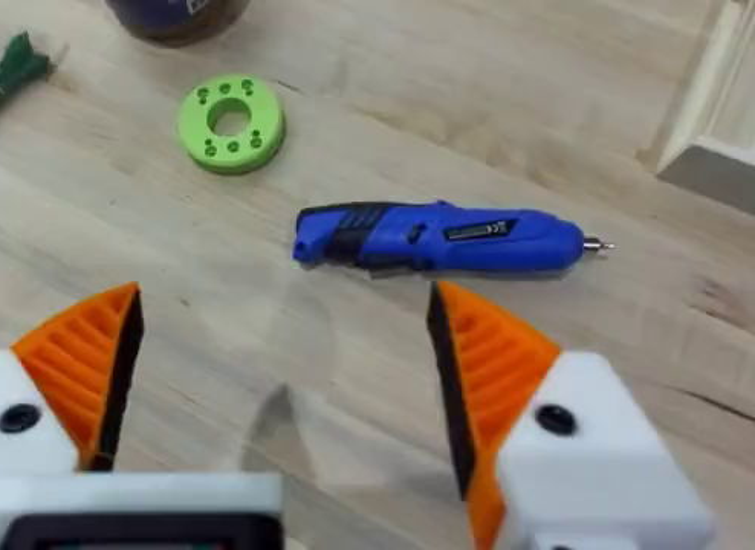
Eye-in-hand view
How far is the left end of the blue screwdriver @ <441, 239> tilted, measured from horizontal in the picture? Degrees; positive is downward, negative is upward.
-3
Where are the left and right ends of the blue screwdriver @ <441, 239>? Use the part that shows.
<295, 230> and <613, 249>
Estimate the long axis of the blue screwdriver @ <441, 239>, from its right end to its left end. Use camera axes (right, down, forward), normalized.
[-1.00, -0.07, 0.00]
